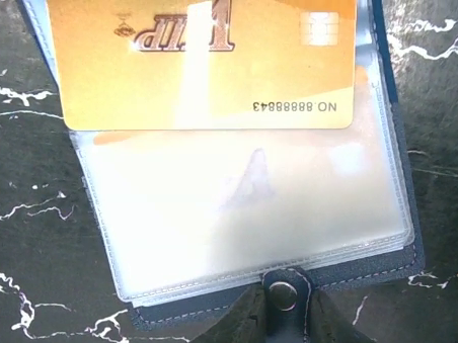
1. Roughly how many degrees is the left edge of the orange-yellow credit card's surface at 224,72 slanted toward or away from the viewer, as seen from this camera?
away by 7 deg
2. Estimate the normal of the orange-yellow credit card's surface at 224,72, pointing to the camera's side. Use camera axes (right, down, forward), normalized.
x=-0.12, y=0.09, z=-0.99
